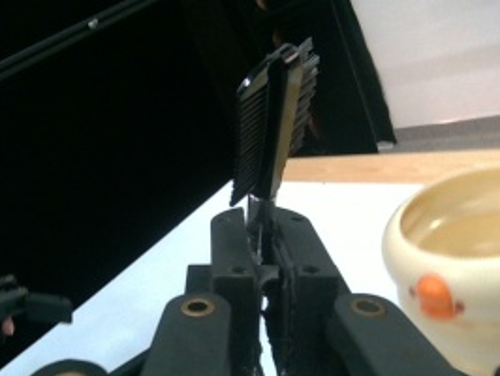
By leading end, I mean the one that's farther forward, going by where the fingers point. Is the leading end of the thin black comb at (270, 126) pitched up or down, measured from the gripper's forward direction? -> down
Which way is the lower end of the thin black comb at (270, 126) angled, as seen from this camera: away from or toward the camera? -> away from the camera
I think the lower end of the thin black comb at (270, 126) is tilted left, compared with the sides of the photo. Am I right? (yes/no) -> yes
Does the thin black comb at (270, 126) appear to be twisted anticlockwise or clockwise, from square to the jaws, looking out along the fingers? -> clockwise
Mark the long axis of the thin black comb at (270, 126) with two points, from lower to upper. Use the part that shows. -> (248, 208) and (295, 36)
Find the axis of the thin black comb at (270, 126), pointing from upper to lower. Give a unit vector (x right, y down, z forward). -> (-0.23, 0.88, 0.42)
